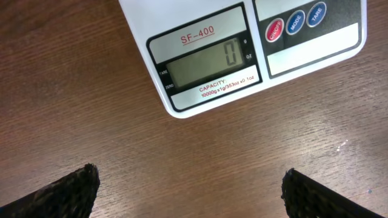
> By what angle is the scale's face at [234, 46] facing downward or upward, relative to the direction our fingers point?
6 degrees upward.
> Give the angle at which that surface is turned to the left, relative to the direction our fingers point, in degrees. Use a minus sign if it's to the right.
-4
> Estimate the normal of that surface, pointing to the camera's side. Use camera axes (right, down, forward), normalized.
x=0.06, y=0.34, z=-0.94
